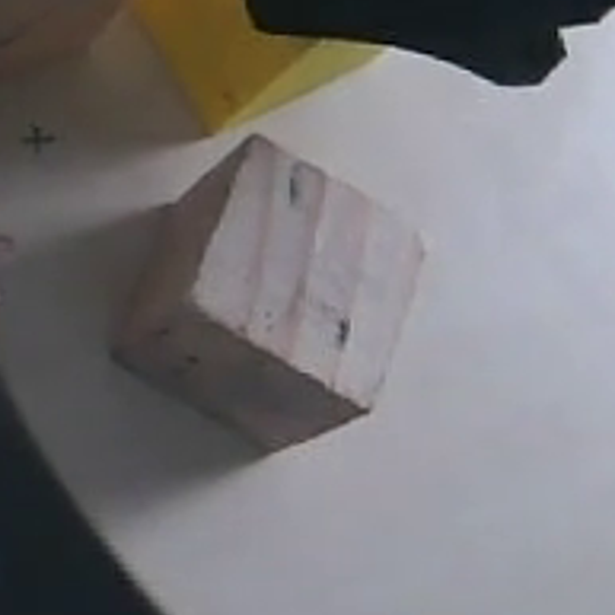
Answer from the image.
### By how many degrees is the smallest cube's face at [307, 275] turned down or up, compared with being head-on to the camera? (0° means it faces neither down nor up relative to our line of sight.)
21° up

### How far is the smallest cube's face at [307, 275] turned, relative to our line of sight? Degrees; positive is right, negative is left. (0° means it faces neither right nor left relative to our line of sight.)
30

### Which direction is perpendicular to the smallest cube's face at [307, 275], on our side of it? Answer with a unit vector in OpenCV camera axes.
[0.47, -0.30, -0.83]

